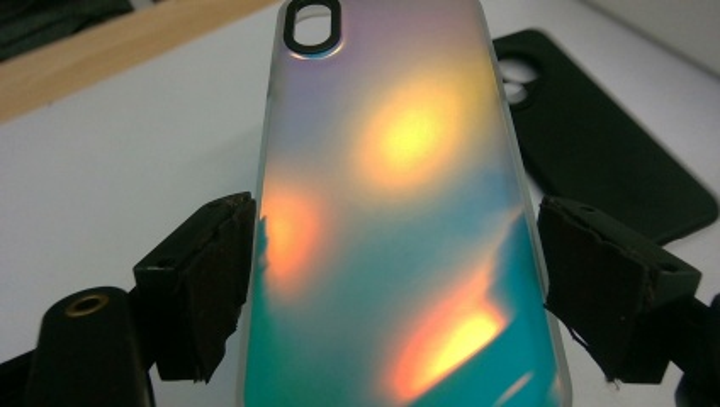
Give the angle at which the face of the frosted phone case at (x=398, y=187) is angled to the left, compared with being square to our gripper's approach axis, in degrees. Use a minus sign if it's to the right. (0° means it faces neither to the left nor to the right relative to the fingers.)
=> -1
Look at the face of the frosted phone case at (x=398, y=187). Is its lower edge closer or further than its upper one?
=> Closer
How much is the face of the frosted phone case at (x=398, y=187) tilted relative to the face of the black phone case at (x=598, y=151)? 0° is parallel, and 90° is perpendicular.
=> 5°
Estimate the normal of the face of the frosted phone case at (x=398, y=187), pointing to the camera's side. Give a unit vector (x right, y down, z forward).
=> x=0.01, y=-0.40, z=-0.92
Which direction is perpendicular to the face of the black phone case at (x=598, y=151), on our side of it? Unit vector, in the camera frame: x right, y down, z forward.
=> x=-0.02, y=-0.47, z=-0.88
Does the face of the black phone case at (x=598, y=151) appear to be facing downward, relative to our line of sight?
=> No
